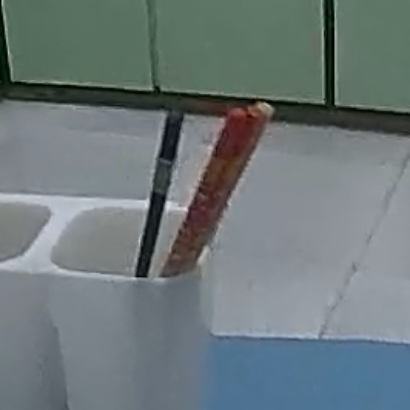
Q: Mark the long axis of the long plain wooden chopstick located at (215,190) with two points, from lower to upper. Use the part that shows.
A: (172,281) and (256,98)
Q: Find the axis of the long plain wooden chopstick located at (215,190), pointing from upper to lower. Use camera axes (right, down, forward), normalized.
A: [-0.29, 0.63, 0.72]
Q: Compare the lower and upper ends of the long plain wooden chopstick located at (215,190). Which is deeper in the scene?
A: the lower end
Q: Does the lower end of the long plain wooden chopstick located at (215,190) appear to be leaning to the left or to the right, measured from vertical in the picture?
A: to the left
